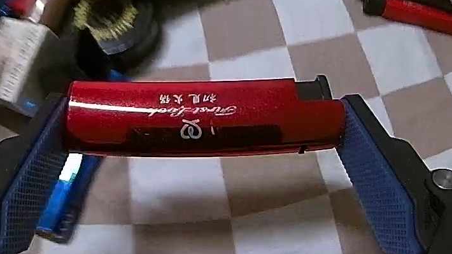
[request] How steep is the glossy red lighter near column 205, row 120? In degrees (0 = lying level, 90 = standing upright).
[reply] 1°
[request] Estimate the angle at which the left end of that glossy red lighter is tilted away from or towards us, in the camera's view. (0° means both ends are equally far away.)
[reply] 0°
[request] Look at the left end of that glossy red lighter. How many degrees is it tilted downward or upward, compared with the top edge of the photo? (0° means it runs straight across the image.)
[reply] 0°
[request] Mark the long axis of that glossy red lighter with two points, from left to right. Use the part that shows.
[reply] column 66, row 114 and column 344, row 115
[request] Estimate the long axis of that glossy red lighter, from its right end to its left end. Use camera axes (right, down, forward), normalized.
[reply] x=-1.00, y=0.00, z=-0.05
